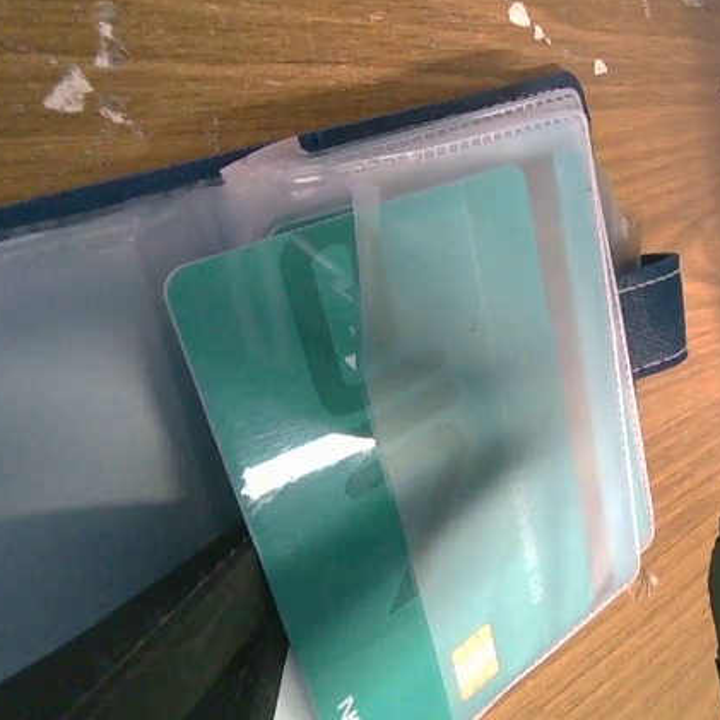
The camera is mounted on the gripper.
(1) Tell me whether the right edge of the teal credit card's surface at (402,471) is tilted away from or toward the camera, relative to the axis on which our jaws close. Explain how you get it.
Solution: Normal (right, down, forward): [0.50, 0.18, -0.85]
Line between the fingertips: [0.98, -0.01, -0.20]
Result: away
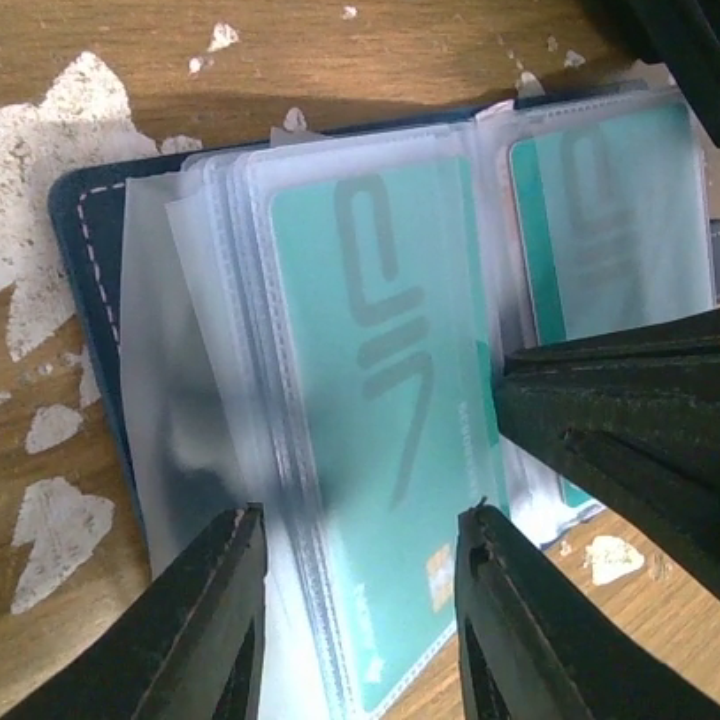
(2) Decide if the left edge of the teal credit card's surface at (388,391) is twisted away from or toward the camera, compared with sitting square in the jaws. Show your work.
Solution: Normal (right, down, forward): [0.70, 0.07, -0.71]
Line between the fingertips: [1.00, -0.01, 0.00]
Result: toward
